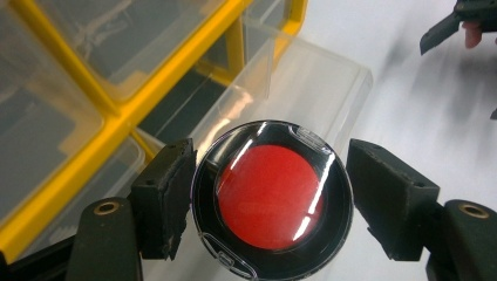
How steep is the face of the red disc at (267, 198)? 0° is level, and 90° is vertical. 6 degrees
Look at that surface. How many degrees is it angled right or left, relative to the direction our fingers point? 1 degree right
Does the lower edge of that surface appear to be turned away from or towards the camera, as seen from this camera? towards the camera
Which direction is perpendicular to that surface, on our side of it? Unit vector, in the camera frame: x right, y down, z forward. (0.01, -0.40, -0.92)
